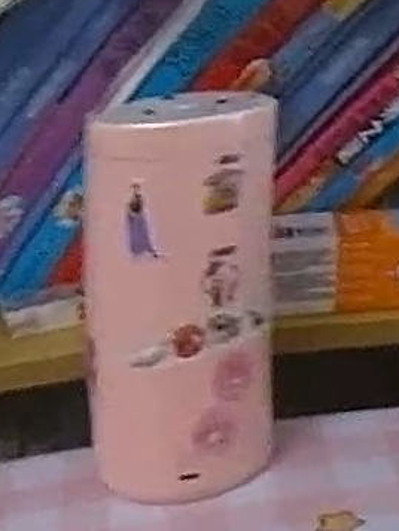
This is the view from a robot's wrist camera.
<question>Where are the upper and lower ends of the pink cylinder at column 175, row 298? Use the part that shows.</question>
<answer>column 185, row 93 and column 182, row 503</answer>
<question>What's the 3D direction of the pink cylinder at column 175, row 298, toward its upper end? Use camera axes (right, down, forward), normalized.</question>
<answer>(-0.03, -0.96, -0.26)</answer>
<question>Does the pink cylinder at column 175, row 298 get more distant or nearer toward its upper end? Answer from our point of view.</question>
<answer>nearer</answer>
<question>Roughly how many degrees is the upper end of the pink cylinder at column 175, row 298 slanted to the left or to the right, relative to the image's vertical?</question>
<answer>0 degrees</answer>
